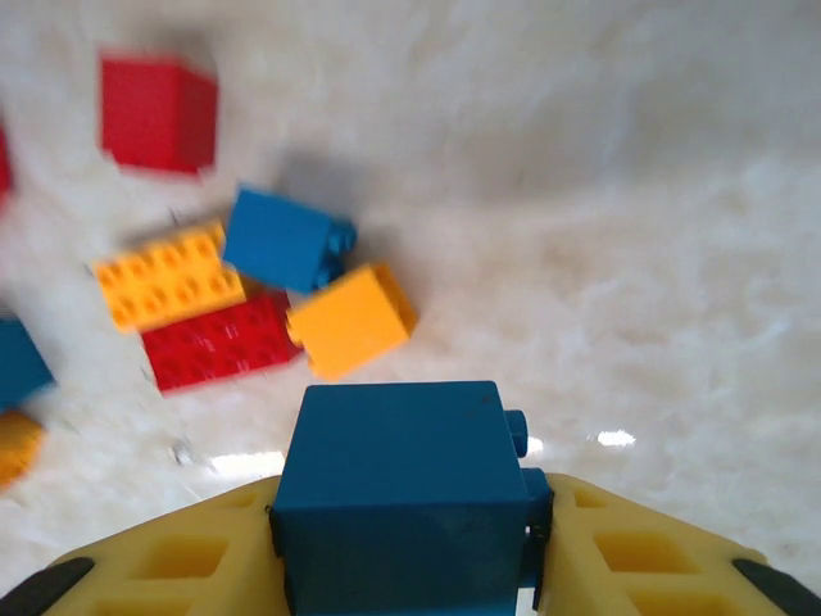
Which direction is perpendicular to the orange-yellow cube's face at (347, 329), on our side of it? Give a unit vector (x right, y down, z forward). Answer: [-0.11, 0.15, -0.98]
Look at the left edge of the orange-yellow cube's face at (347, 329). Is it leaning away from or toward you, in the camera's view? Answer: away
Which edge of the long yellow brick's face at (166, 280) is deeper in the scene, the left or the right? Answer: left
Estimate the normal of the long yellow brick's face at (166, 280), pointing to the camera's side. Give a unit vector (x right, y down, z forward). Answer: [-0.13, 0.16, -0.98]
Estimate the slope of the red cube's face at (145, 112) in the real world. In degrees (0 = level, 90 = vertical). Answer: 1 deg
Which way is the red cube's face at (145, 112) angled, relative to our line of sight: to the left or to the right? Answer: left
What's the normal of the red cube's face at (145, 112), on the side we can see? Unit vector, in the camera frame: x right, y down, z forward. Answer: [-0.12, 0.19, -0.97]
